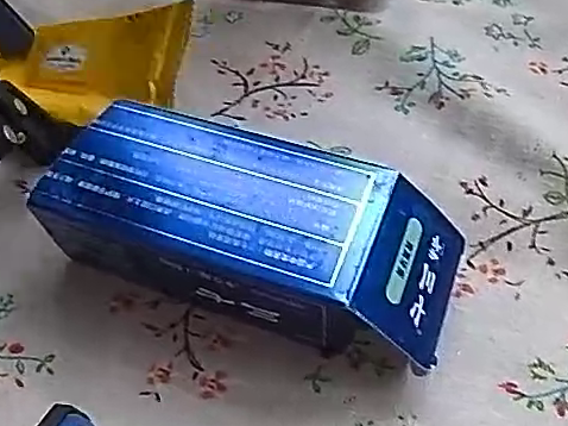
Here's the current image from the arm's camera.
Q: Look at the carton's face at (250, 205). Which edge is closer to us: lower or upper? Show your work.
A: Normal (right, down, forward): x=-0.01, y=-0.59, z=-0.80
Result: lower
